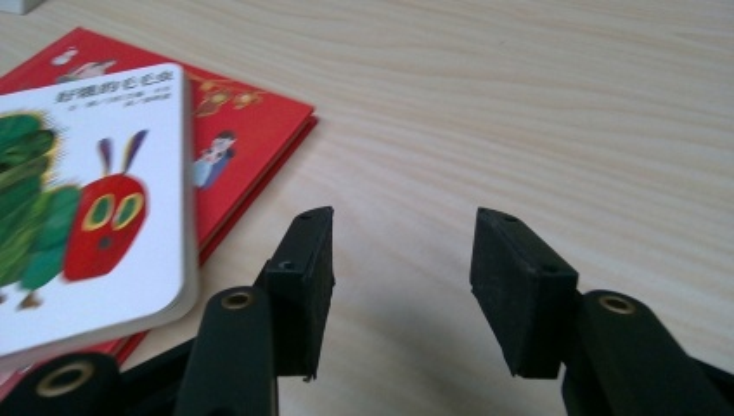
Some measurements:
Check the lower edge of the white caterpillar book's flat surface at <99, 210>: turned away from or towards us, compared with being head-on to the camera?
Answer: Towards
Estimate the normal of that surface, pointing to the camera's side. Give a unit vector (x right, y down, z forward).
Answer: [-0.05, -0.54, -0.84]
